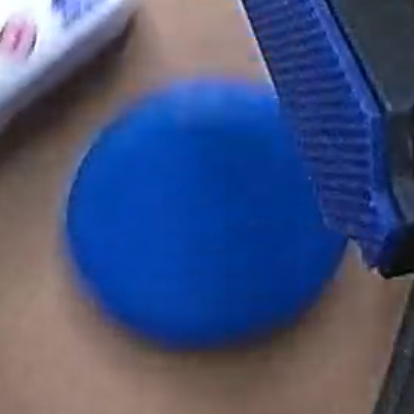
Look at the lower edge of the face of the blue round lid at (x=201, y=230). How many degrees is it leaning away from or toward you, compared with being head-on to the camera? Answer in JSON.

{"direction": "away", "degrees": 18}

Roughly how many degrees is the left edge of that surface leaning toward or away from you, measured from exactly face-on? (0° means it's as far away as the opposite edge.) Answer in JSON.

{"direction": "away", "degrees": 4}

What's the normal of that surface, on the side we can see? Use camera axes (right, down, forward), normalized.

x=-0.07, y=0.28, z=-0.96

